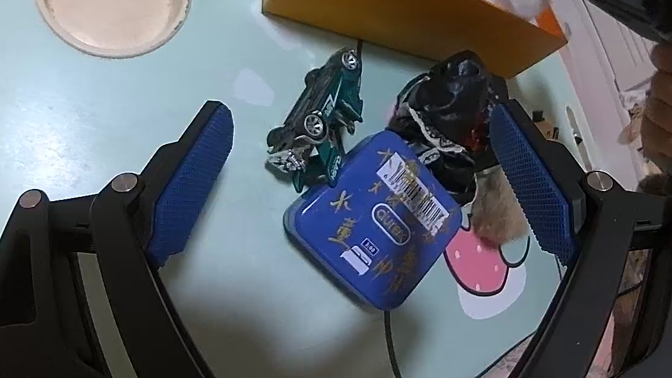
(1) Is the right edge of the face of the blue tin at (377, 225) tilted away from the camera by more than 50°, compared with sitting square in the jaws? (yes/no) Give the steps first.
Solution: Normal (right, down, forward): x=0.49, y=-0.12, z=-0.86
Line between the fingertips: x=1.00, y=0.02, z=-0.06
Result: No.
